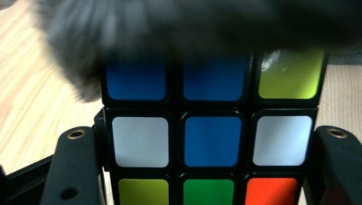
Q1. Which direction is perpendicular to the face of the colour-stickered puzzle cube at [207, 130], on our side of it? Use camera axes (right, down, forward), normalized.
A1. x=-0.03, y=0.18, z=-0.98

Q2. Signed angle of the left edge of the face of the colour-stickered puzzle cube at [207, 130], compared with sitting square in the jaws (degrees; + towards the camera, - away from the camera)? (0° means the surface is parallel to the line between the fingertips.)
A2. -2

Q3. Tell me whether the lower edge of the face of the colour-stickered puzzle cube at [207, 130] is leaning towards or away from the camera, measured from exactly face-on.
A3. away from the camera

